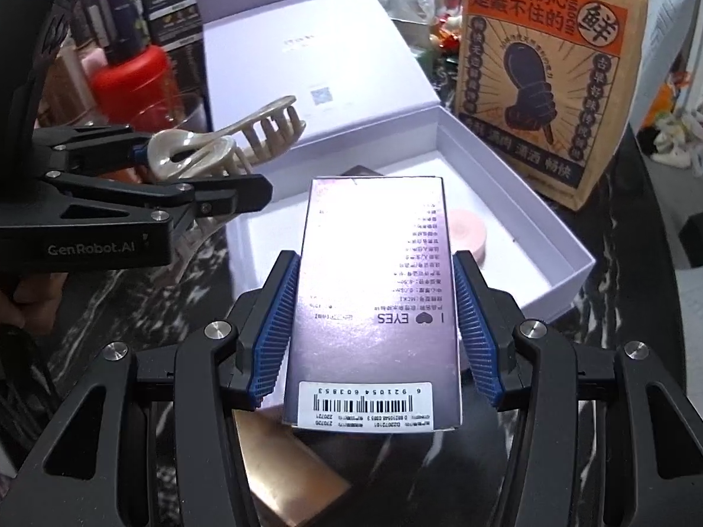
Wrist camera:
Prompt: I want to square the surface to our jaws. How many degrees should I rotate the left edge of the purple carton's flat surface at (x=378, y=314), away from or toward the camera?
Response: turn it toward the camera by 3°

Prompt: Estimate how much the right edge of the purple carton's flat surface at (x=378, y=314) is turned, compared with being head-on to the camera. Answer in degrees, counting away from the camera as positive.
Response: -2

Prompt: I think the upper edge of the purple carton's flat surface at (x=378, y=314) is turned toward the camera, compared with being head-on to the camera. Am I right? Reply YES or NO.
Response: NO

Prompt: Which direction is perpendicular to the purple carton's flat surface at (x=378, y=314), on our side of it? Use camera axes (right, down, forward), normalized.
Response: [-0.10, -0.40, -0.91]

